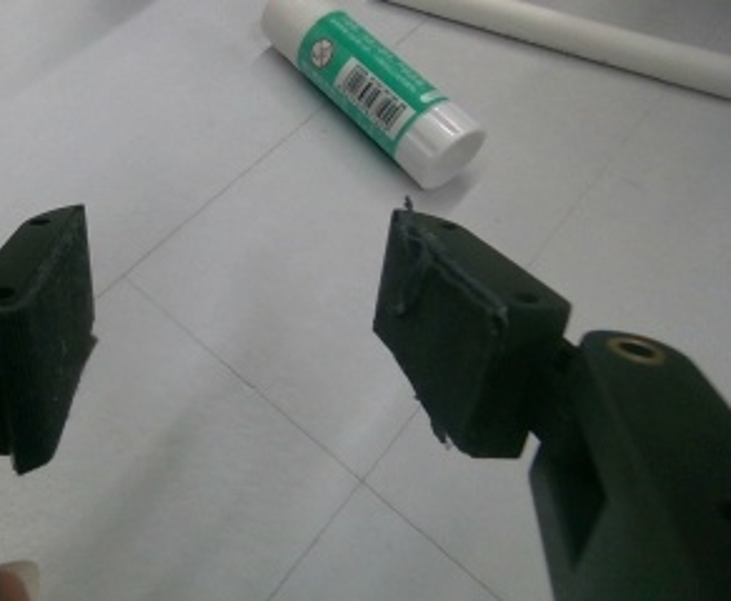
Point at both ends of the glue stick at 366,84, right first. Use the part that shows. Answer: 464,164 and 267,3
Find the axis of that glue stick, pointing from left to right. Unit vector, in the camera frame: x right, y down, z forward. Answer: (0.63, 0.72, -0.28)
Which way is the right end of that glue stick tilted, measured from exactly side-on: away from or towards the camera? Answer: towards the camera
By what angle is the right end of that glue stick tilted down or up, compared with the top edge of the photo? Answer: down by 39°
